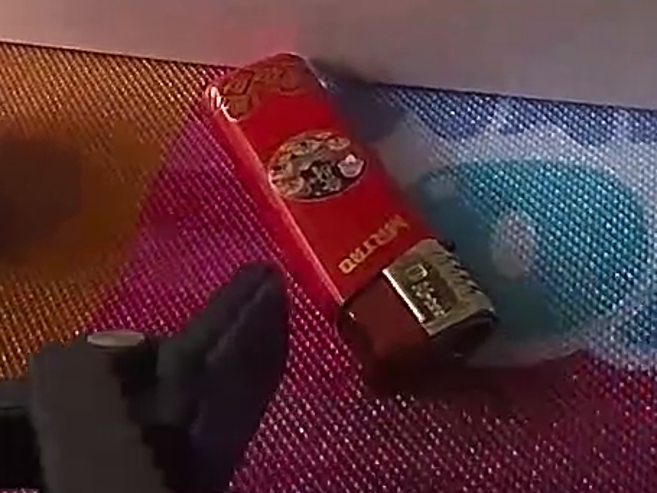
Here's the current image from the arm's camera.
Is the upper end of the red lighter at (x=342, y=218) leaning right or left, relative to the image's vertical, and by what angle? 35° left
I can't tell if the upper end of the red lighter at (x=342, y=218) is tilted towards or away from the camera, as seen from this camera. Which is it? away from the camera
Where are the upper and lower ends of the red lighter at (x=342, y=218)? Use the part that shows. (x=238, y=65) and (x=449, y=367)
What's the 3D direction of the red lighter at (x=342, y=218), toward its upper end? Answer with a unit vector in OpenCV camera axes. [-0.42, -0.64, 0.64]
